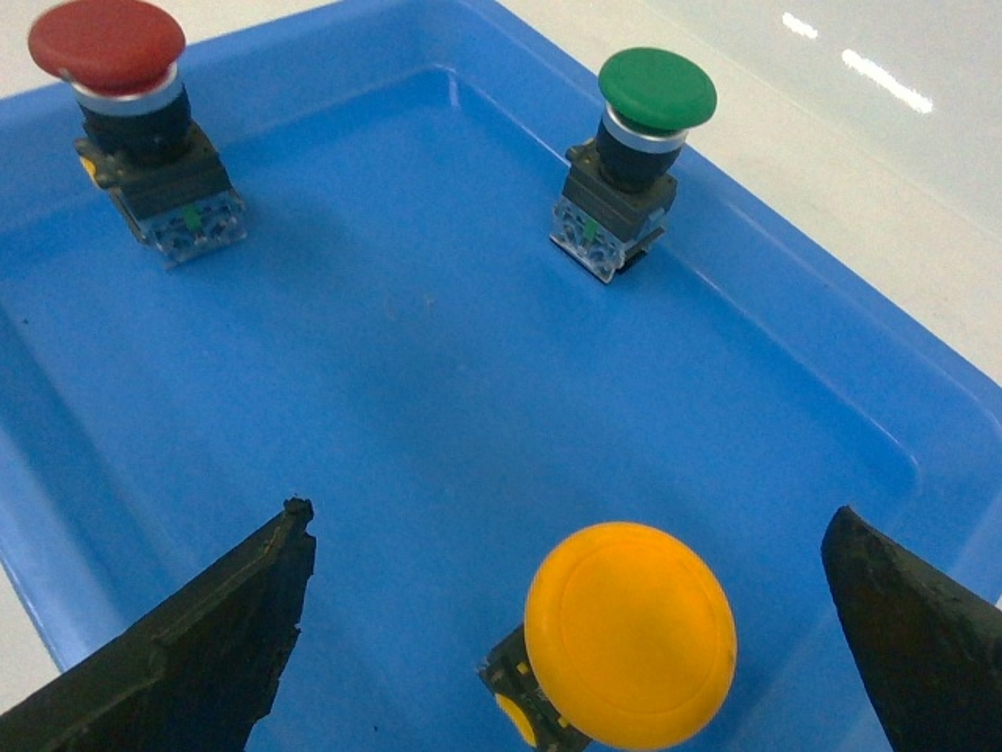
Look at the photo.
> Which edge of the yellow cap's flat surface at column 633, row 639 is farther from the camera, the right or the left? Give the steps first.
Normal (right, down, forward): [0.09, -0.50, -0.86]
Result: Right
